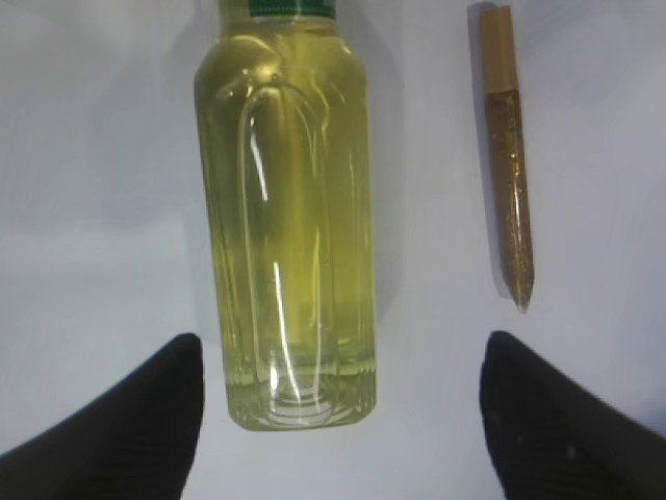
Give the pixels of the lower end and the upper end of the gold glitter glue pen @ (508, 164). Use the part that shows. (523, 312) and (493, 9)
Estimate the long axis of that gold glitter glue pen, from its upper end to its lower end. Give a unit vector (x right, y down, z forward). (0.19, 0.93, 0.30)
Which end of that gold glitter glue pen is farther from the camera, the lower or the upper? The lower end
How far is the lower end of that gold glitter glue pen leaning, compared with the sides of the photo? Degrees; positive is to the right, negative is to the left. 6
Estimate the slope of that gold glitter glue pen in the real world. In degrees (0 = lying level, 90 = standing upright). 1°
